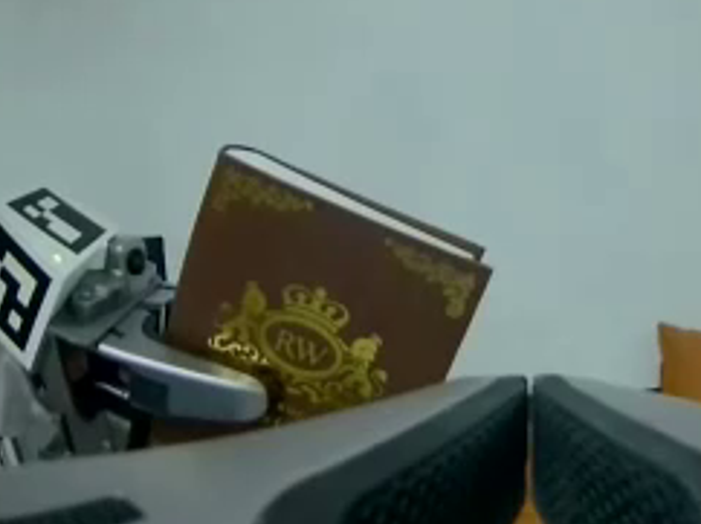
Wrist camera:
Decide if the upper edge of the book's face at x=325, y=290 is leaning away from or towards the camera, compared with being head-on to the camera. Towards the camera.
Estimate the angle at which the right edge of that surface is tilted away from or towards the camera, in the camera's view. 18° towards the camera.
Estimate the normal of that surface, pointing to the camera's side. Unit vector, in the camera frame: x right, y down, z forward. x=-0.24, y=0.28, z=-0.93
